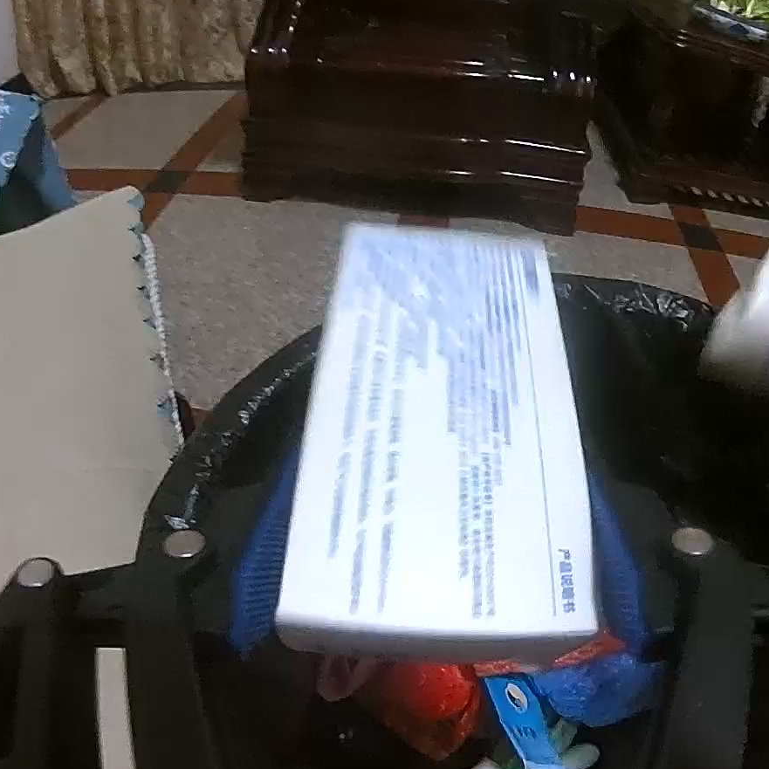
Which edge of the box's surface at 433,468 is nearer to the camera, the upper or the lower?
The lower edge.
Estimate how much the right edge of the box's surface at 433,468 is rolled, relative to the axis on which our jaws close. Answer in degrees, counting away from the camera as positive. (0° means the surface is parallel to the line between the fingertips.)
4
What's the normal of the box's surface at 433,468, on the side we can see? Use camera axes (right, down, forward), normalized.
(0.01, -0.56, -0.83)
